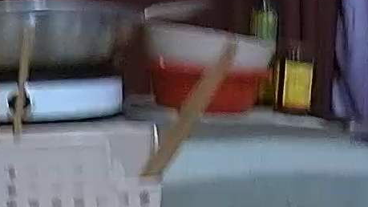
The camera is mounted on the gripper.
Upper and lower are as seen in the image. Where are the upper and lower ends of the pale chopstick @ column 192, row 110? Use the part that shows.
column 236, row 41 and column 147, row 179
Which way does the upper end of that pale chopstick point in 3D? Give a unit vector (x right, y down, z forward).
[0.50, -0.80, -0.35]
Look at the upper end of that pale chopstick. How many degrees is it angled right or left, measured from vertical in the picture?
Right by 33 degrees
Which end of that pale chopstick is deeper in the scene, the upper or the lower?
Lower
